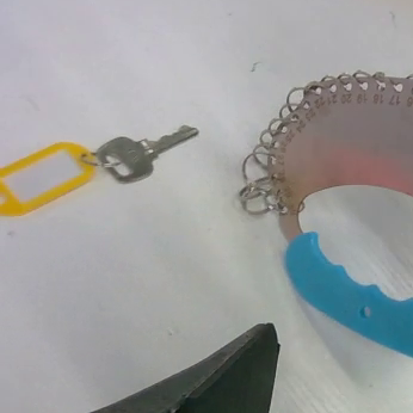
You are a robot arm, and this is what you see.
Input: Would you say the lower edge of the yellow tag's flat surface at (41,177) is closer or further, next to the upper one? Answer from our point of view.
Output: closer
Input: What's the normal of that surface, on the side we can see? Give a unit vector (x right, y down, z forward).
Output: x=0.11, y=-0.46, z=-0.88
